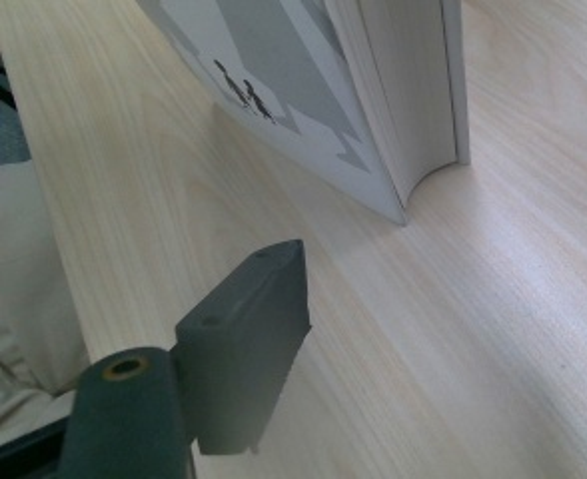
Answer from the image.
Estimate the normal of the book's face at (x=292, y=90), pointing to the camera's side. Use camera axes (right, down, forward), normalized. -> x=-0.67, y=0.73, z=-0.15
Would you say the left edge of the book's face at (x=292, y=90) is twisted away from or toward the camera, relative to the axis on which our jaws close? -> away
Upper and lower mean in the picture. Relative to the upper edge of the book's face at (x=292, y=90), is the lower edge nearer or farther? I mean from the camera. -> farther
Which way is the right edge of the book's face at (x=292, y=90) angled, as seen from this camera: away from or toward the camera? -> toward
